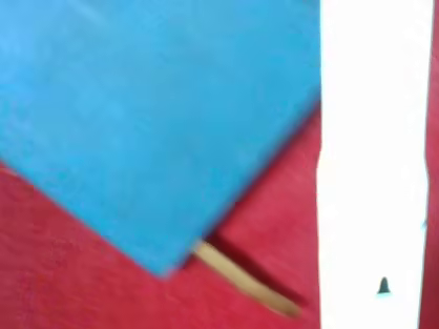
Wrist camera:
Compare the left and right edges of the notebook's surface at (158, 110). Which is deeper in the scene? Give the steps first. Normal (right, down, forward): x=-0.11, y=0.19, z=-0.97
Result: left
